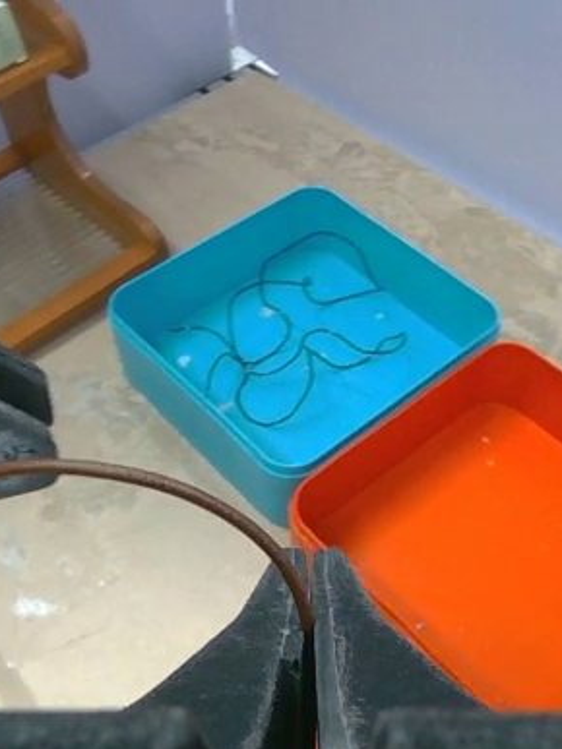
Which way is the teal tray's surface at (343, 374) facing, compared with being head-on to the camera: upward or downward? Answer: up
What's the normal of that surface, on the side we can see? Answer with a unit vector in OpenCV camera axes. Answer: [-0.05, -0.66, -0.75]
